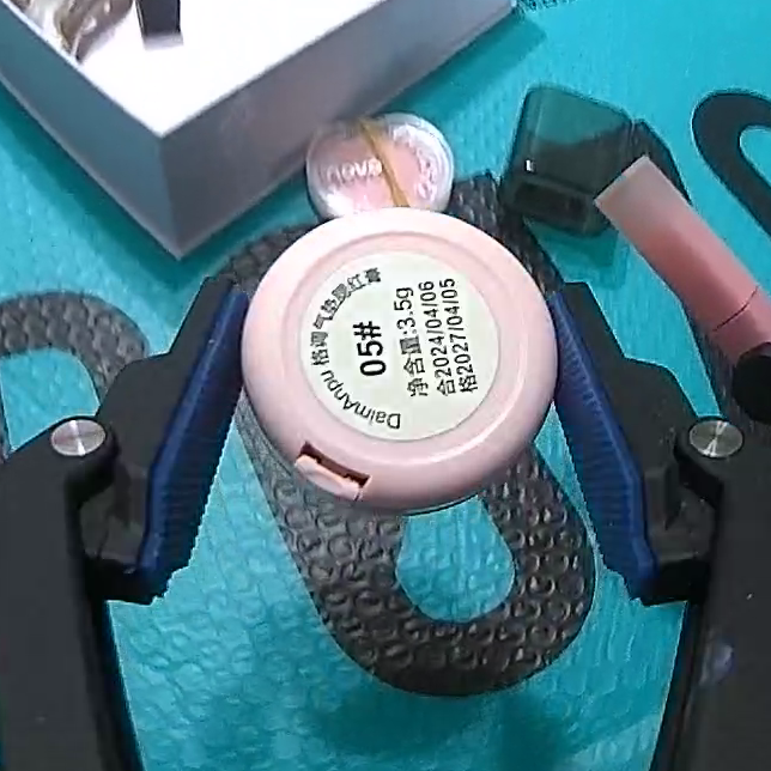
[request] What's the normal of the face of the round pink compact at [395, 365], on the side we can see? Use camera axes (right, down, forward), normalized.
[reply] x=0.07, y=-0.24, z=-0.97
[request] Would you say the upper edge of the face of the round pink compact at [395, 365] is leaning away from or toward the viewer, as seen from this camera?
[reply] Away
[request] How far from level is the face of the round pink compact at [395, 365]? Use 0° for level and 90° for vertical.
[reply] 11 deg
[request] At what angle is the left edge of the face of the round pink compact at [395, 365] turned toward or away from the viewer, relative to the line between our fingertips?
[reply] 3 deg toward
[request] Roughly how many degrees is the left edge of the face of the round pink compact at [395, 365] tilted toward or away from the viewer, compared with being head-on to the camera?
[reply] 5 deg toward
